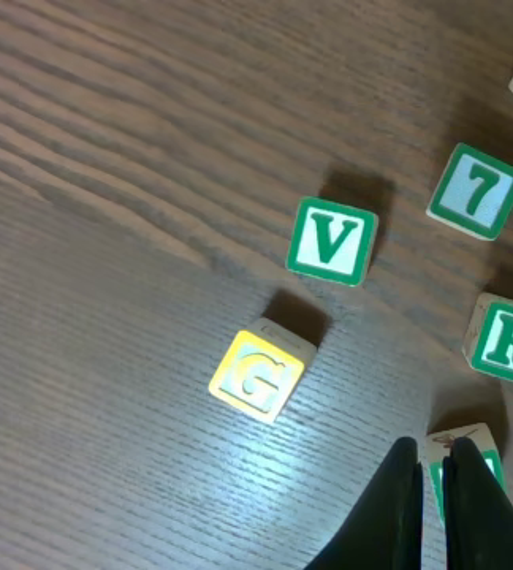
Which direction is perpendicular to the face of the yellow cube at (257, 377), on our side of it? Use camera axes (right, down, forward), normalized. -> (-0.25, 0.08, -0.97)
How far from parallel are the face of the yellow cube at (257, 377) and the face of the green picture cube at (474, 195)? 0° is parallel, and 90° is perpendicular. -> 1°.
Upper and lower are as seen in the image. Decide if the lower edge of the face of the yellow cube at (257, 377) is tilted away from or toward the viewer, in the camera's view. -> Away from the viewer.
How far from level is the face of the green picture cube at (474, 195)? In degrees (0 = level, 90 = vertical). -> 1°.
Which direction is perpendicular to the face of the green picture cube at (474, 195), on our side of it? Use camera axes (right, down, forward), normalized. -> (-0.27, 0.09, -0.96)
